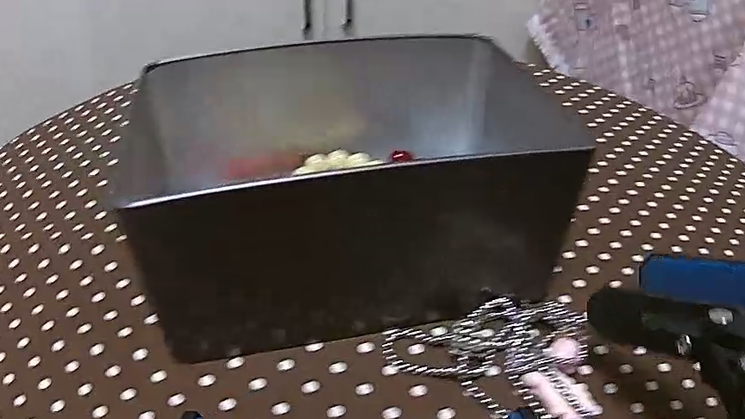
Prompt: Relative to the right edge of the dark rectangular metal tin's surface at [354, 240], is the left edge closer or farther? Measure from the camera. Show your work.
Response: Normal (right, down, forward): [0.25, 0.62, -0.74]
Result: closer

